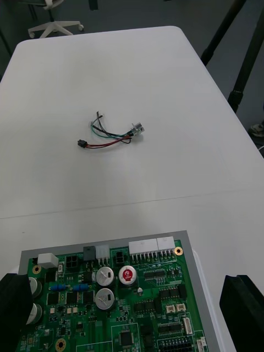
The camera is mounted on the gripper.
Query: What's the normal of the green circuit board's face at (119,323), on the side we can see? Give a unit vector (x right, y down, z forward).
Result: [-0.05, -0.55, -0.83]
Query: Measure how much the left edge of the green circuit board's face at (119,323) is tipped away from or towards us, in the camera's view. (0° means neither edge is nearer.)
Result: Away from us by 6°
